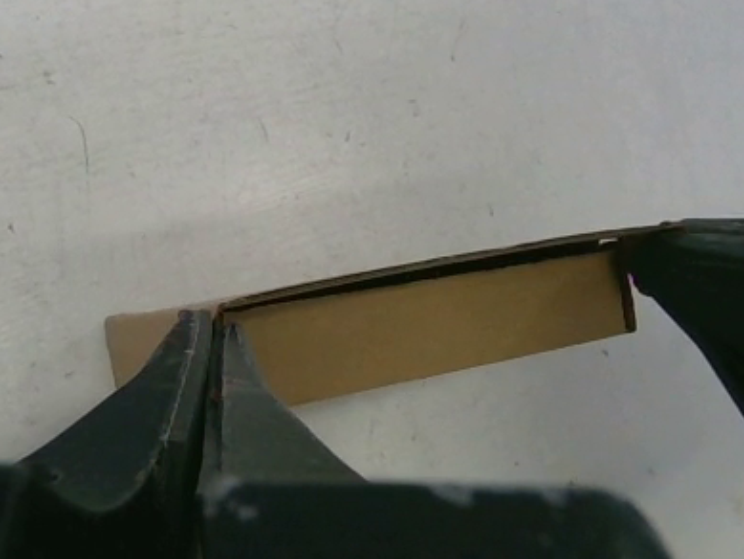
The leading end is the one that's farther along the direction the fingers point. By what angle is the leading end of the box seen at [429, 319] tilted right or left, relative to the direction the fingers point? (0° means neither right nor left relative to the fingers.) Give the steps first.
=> Ends: right [682, 268]; left [206, 364]
Axis, left to right (right, down, forward): x=0.86, y=-0.15, z=0.49
Fingers: x=-0.09, y=-0.80, z=0.60
Result: 70° right.
